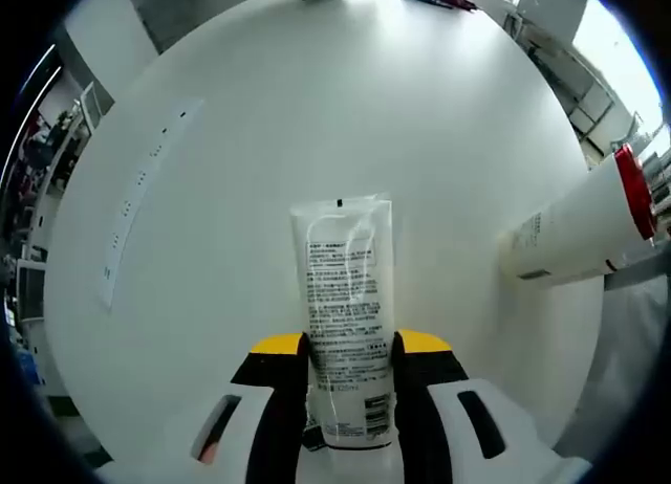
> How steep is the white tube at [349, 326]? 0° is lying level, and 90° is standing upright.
20 degrees
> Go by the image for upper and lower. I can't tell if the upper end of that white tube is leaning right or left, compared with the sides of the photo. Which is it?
left
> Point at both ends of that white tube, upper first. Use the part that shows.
[331, 200] and [367, 449]
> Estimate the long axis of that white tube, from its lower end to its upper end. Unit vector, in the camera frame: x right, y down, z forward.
x=-0.14, y=-0.99, z=-0.07
